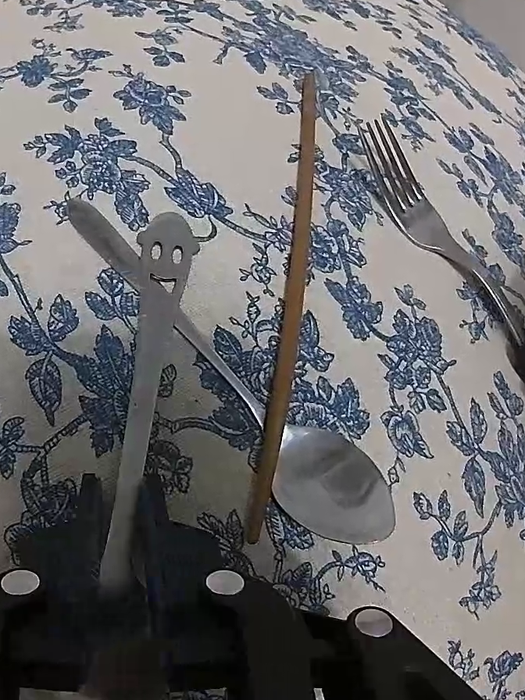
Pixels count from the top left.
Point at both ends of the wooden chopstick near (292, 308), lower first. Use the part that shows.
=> (249, 543) and (308, 72)
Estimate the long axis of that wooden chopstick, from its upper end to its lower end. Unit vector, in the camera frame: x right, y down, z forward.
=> x=-0.16, y=0.89, z=-0.43
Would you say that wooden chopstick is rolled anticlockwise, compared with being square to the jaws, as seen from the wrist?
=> No
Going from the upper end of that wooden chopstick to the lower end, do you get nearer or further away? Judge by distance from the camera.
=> Nearer
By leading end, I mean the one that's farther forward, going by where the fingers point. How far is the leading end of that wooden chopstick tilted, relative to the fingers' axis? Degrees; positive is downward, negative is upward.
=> -55
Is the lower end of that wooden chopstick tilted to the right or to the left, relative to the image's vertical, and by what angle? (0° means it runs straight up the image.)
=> Left by 7°
